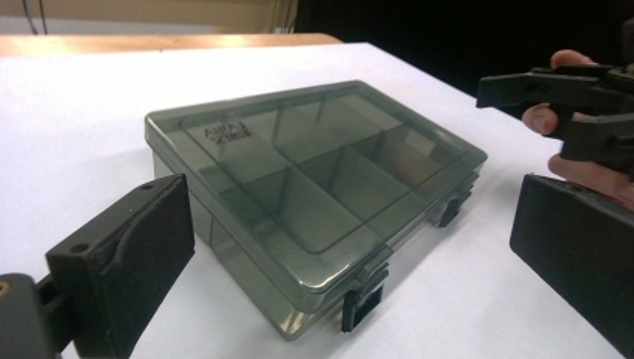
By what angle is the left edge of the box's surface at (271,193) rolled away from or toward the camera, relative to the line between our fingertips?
15° toward
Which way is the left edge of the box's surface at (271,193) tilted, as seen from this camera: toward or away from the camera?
toward
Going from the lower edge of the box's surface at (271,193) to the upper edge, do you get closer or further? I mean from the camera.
further
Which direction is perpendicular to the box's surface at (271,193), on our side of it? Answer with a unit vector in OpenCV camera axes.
x=0.25, y=-0.78, z=-0.58
